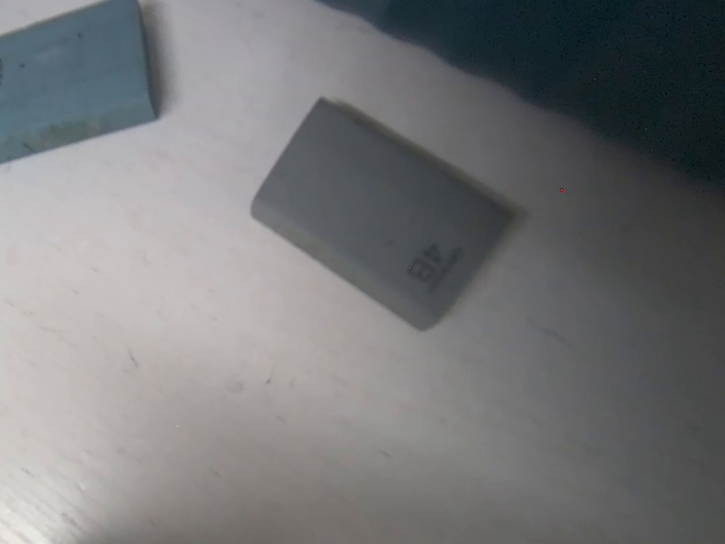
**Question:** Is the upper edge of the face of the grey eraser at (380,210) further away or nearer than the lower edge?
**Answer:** further away

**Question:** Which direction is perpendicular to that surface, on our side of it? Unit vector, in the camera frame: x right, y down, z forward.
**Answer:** [0.22, -0.22, -0.95]

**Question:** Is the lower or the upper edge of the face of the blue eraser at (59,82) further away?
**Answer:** the upper edge

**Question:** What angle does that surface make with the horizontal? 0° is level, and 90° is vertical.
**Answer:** 1 deg

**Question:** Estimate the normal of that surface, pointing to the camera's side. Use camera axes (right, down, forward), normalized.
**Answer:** [0.24, -0.24, -0.94]

